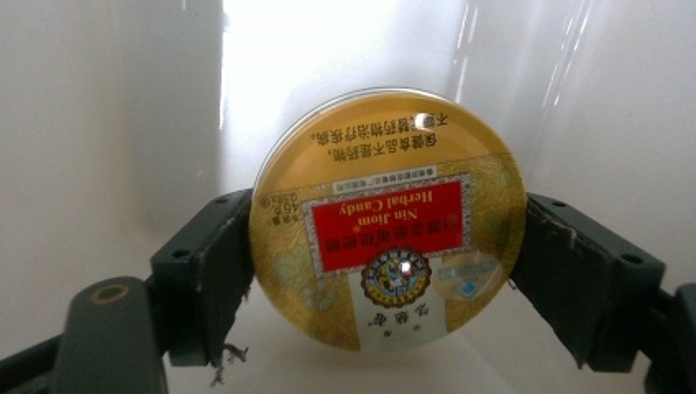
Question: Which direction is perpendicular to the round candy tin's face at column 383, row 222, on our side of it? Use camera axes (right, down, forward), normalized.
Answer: x=0.07, y=0.29, z=-0.96

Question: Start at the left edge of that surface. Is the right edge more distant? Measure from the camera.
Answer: yep

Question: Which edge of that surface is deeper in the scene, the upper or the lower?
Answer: lower

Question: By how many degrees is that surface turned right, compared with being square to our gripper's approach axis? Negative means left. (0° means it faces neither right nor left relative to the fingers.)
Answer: 4

